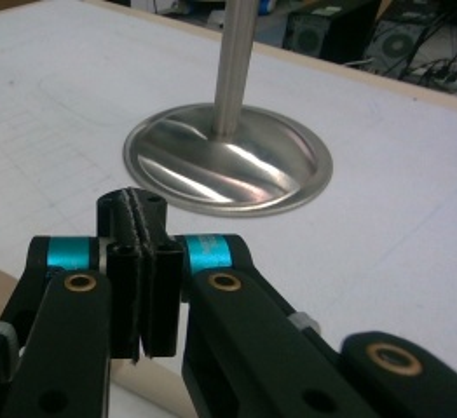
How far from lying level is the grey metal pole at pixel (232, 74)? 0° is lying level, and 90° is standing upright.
88 degrees.

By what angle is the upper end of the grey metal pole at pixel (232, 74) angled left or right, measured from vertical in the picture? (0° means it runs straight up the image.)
9 degrees right.

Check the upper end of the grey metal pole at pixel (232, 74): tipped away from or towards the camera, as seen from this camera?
Towards the camera.

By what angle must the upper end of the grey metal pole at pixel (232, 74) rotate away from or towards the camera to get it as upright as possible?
Turn it 2 degrees away from the camera.

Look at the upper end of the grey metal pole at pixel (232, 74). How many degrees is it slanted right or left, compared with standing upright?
0 degrees.

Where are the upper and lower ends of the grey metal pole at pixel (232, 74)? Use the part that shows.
(244, 0) and (222, 141)

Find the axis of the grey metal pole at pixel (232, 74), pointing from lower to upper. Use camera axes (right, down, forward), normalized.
[0.14, -0.72, -0.68]

